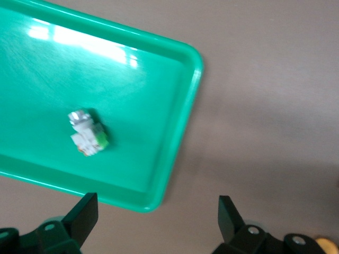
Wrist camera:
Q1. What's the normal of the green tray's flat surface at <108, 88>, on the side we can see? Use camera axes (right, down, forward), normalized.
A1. [-0.03, 0.25, -0.97]

